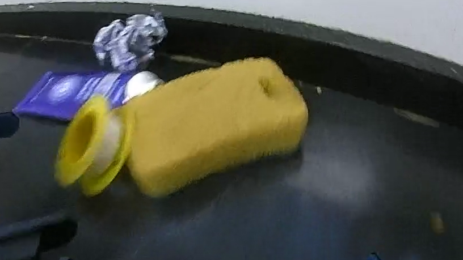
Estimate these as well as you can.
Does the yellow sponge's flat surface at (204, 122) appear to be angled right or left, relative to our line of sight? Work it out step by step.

Normal (right, down, forward): (-0.10, -0.65, -0.76)
Result: left

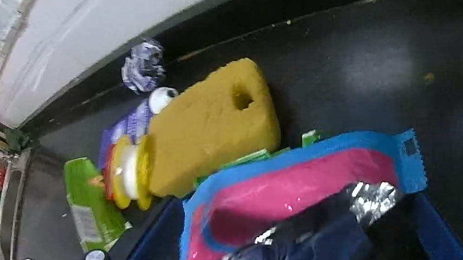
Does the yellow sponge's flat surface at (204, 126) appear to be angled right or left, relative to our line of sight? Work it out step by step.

Normal (right, down, forward): (-0.57, -0.32, -0.76)
Result: left

